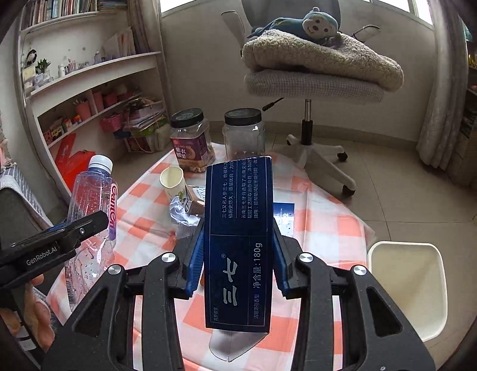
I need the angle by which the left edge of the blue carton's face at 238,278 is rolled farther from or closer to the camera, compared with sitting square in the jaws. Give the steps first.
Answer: Normal (right, down, forward): (-0.20, -0.17, -0.96)
Line between the fingertips: (1.00, 0.00, 0.00)
Result: farther by 12°
